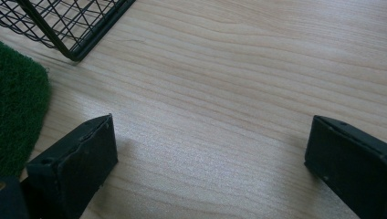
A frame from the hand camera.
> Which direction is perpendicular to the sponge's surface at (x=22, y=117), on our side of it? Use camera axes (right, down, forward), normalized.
(1.00, 0.03, 0.04)
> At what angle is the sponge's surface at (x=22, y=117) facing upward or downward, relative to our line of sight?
Down by 3°.
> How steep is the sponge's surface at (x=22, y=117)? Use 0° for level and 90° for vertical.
87°.
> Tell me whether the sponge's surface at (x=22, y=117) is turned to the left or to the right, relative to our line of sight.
Right.
